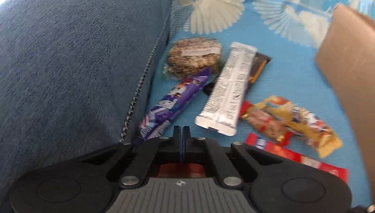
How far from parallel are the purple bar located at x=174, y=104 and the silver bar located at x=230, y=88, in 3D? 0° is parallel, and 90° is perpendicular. 11°.
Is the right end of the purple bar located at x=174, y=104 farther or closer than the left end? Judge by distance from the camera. Farther.
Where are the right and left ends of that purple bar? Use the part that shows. x=210, y=67 and x=137, y=140
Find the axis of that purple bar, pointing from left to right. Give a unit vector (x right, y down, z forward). x=0.58, y=-0.62, z=0.53
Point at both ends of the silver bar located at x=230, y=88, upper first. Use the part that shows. x=246, y=44 and x=213, y=132
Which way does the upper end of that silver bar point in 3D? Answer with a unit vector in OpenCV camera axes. x=0.42, y=-0.72, z=0.55
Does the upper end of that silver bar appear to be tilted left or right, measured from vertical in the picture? Right.
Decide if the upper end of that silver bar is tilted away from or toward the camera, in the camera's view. Away from the camera.
